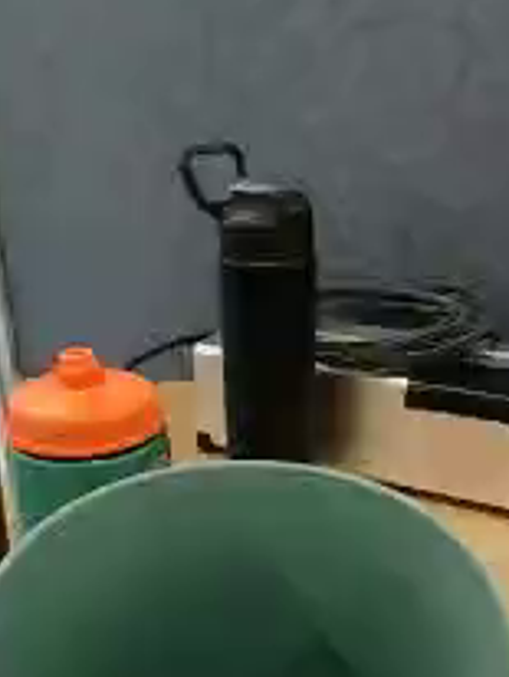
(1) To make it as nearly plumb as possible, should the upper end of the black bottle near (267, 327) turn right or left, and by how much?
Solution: Turn it 3° right.
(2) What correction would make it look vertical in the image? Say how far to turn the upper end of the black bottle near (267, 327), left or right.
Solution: Turn it 3° right.
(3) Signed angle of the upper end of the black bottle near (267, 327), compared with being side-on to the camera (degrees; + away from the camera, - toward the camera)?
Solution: -14
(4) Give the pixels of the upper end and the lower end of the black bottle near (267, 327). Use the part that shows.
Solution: (259, 177) and (274, 463)
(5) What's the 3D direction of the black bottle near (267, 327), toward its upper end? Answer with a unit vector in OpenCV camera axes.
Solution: x=-0.06, y=-0.97, z=-0.25
